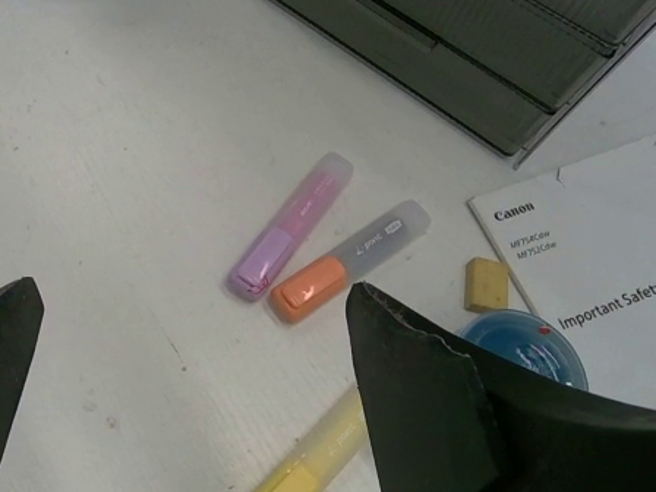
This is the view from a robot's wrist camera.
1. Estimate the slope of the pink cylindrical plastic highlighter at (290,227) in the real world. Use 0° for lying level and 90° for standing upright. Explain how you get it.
Ends: upper (342,157); lower (238,295)
Axis, lower to upper (right, down, forward): x=0.47, y=-0.69, z=0.54
Up: x=0.24, y=-0.43, z=-0.87
Result: 4 degrees
